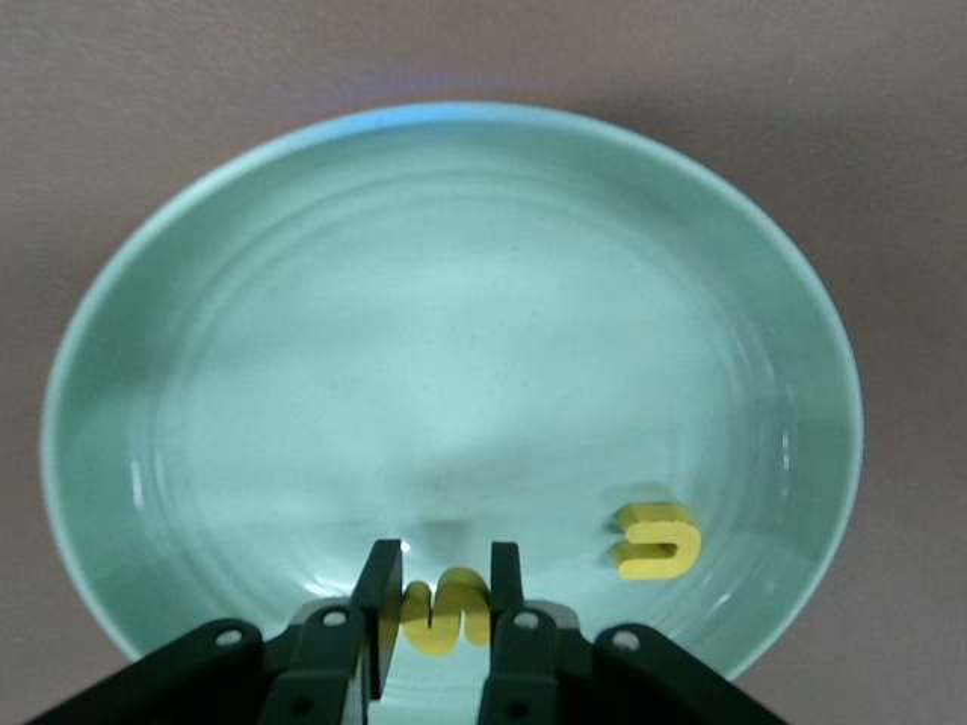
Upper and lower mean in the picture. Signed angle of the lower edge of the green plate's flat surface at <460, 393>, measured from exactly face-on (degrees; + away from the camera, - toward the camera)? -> 28
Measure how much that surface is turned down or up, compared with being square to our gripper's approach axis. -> 18 deg down
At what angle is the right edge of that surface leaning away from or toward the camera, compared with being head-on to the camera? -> 2 deg away
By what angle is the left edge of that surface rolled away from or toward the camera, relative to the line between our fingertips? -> 4 deg toward
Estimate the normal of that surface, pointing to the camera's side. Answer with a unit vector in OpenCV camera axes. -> [0.07, 0.42, -0.91]
